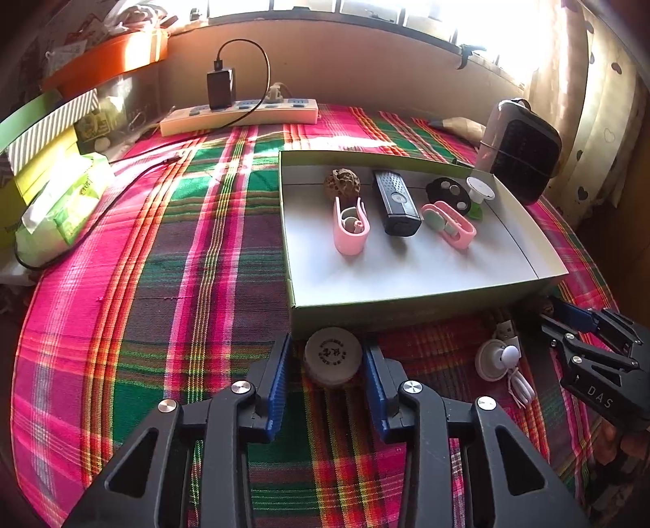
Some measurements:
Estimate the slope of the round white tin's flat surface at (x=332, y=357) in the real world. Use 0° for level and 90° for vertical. 8°
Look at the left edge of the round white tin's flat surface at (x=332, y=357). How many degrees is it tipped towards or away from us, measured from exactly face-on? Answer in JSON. {"direction": "towards", "degrees": 5}
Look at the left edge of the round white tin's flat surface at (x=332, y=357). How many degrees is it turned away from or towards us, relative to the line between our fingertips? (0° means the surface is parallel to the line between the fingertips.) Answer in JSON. {"direction": "towards", "degrees": 3}
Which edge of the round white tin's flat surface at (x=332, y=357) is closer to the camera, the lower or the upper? lower
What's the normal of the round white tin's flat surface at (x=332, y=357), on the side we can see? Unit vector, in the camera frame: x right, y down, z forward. [0.07, -0.53, -0.84]
